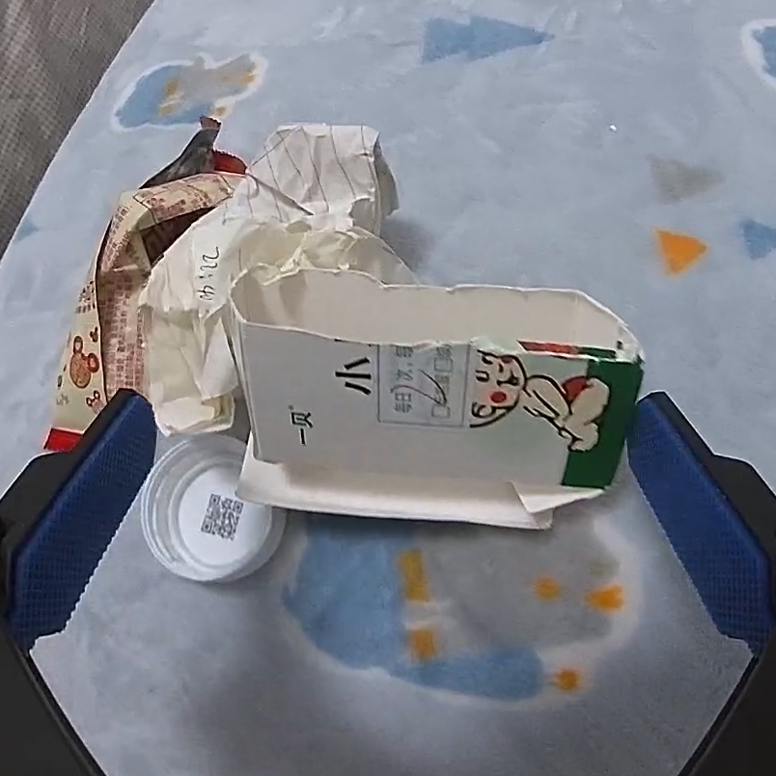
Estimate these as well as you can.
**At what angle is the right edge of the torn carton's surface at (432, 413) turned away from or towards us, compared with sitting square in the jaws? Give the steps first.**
Normal (right, down, forward): [-0.16, 0.57, -0.80]
Line between the fingertips: [1.00, 0.00, -0.01]
Result: 9 deg towards us

